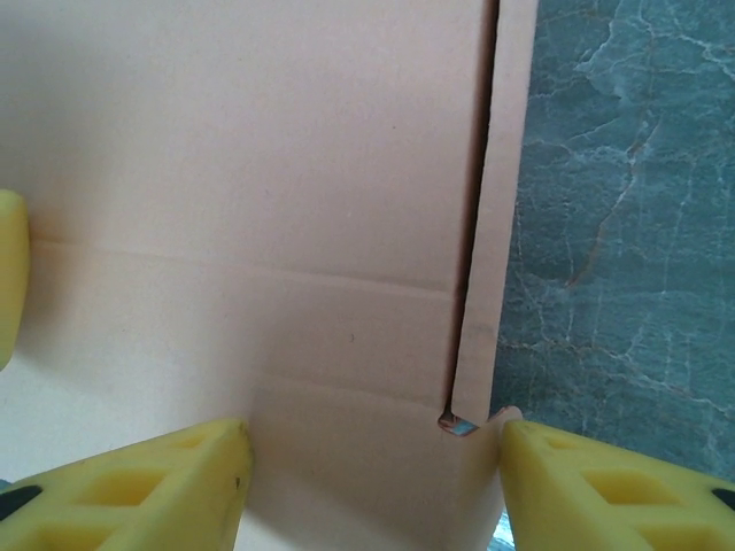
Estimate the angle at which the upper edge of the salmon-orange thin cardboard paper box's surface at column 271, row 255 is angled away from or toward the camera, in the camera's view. Toward by 1 degree.
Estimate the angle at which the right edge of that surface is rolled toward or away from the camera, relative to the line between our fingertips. Toward by 19 degrees.
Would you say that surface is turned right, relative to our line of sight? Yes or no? No.
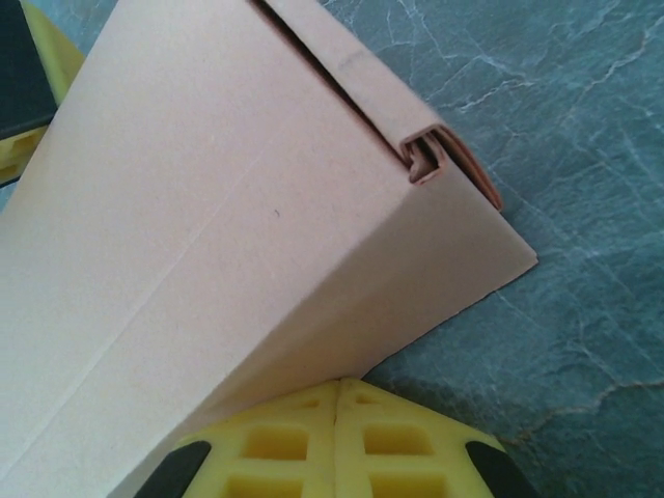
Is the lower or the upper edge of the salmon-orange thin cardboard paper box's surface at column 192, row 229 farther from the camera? Upper.
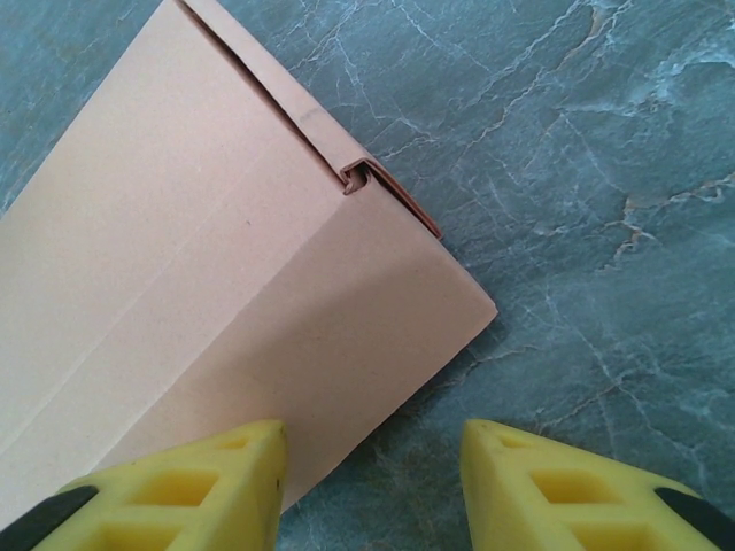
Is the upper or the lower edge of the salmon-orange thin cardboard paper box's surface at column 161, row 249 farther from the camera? Upper.
